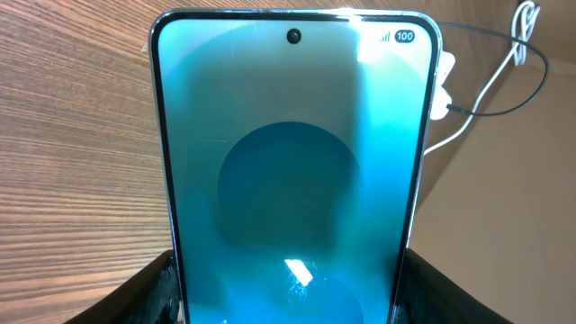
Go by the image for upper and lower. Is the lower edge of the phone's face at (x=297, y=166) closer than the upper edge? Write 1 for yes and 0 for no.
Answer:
0
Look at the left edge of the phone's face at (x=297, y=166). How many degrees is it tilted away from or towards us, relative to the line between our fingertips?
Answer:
0°
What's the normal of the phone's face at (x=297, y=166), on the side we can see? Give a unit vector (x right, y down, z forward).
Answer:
x=-0.01, y=0.27, z=-0.96
